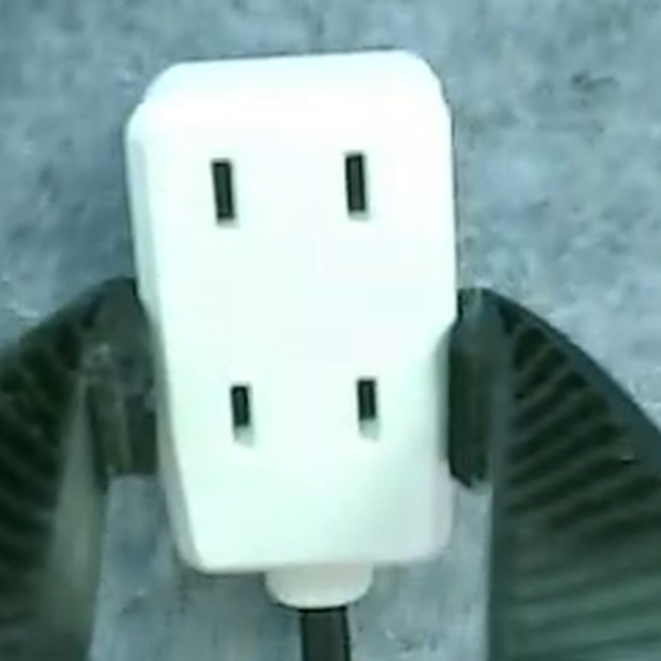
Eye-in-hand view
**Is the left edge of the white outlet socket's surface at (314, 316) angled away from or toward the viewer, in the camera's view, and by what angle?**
1 deg away

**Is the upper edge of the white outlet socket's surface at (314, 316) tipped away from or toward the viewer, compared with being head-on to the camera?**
Toward

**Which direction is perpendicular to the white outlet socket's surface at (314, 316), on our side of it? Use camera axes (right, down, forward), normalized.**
(0.00, 0.42, -0.91)

